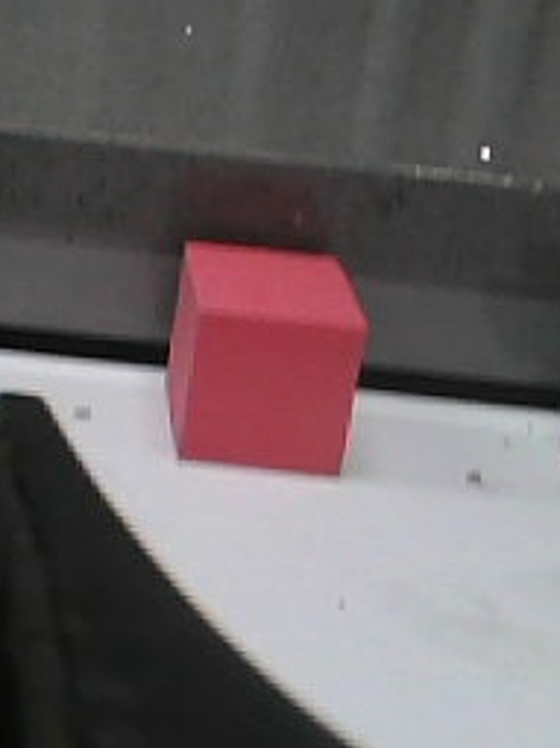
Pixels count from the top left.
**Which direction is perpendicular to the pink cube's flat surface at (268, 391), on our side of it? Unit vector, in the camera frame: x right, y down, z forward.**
(0.11, 0.47, -0.88)

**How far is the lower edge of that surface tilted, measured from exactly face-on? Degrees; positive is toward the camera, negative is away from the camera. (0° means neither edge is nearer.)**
-29

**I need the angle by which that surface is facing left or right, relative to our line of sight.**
6° right

